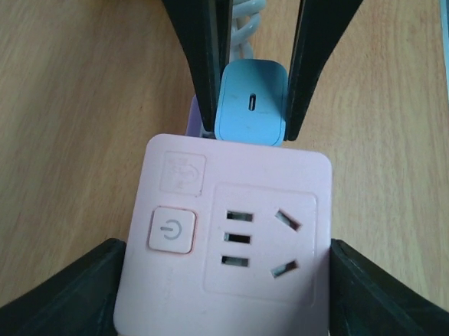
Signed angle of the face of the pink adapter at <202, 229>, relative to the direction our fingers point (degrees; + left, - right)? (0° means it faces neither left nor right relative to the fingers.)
-1
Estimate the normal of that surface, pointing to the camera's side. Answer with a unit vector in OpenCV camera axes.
(0.00, -0.23, -0.97)
